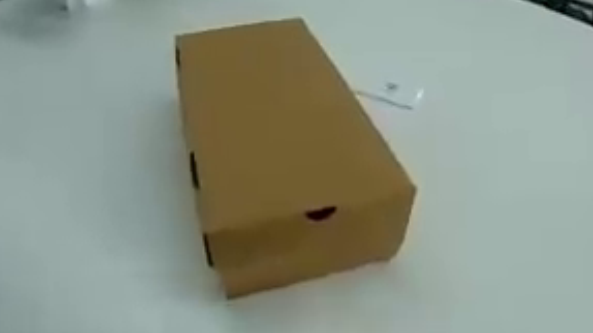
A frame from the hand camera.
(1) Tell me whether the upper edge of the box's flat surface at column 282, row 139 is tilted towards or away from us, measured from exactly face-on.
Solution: Away.
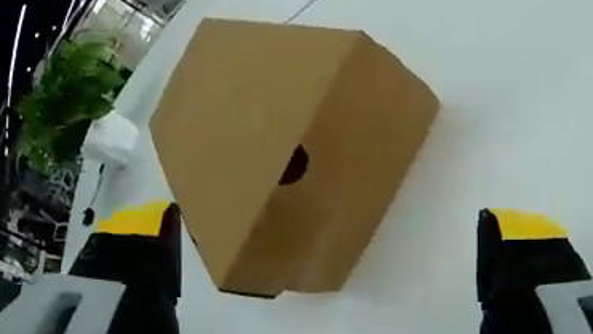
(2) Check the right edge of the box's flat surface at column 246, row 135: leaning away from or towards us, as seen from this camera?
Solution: Towards.
